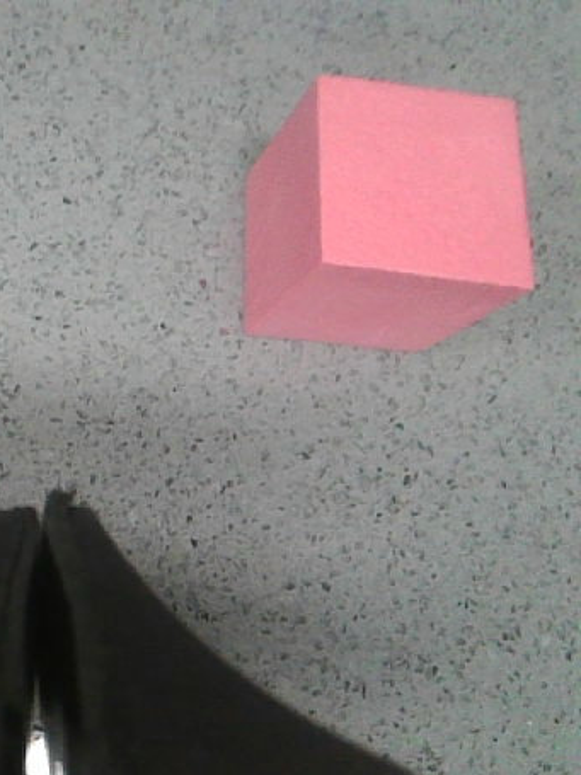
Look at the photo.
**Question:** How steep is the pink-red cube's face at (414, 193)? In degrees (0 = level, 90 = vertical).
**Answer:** 1°.

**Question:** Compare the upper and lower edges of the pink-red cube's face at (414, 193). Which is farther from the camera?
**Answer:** Upper.

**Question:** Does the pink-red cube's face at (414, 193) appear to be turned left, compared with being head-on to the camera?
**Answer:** No.

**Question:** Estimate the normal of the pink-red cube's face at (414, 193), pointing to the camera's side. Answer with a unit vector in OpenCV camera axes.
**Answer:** [0.38, -0.26, -0.89]

